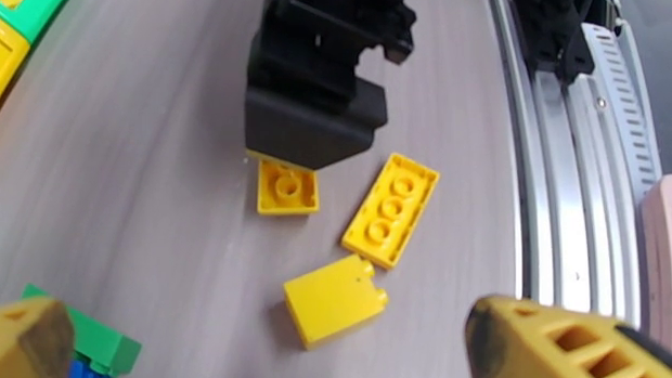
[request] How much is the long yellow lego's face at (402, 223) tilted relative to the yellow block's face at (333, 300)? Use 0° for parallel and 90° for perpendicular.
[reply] 1 degree
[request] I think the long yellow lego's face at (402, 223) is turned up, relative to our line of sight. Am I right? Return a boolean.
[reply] true
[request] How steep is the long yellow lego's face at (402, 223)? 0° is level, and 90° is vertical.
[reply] 2 degrees
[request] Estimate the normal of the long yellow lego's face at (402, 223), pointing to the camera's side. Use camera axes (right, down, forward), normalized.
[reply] (0.09, -0.44, -0.89)
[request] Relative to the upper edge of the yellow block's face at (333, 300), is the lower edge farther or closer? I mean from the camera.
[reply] closer
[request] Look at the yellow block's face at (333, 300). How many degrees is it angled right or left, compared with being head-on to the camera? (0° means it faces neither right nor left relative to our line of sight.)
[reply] right by 5 degrees
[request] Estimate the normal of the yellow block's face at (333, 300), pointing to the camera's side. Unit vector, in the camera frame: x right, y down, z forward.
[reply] (0.08, -0.46, -0.88)
